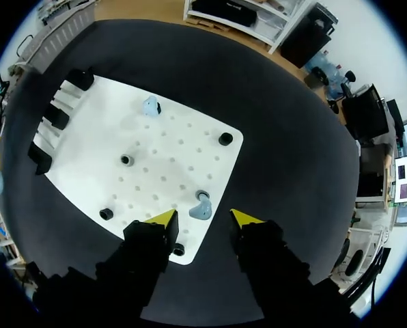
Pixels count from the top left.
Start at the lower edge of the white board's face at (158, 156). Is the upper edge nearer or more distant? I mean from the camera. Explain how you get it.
Normal (right, down, forward): x=0.15, y=-0.12, z=-0.98
Result: More distant.
